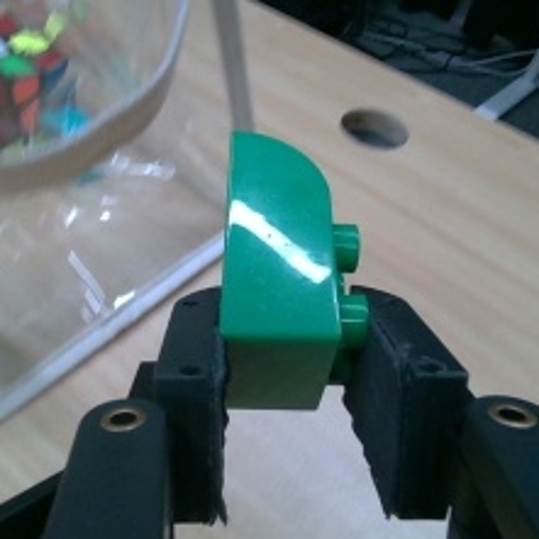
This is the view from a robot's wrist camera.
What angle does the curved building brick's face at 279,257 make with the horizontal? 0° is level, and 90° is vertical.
9°
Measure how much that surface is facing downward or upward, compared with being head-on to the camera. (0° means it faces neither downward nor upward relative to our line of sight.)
upward by 35°
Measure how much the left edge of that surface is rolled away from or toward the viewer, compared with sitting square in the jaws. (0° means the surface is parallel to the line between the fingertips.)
away from the viewer by 1°
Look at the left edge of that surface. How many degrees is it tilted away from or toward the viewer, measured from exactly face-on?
toward the viewer by 4°
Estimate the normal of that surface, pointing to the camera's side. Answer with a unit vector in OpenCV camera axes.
[0.04, -0.56, -0.83]
